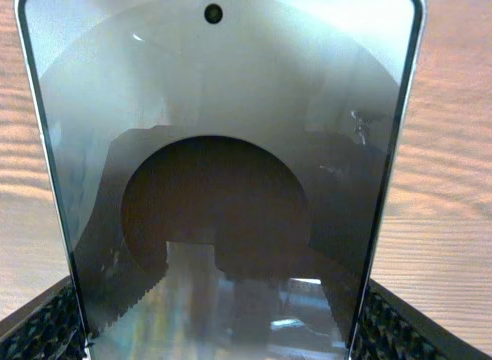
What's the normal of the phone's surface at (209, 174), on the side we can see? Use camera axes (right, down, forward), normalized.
(0.03, 0.36, -0.93)

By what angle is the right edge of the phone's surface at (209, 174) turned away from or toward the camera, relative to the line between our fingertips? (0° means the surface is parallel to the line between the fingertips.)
Toward by 1 deg

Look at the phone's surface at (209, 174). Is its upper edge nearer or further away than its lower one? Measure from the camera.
Nearer

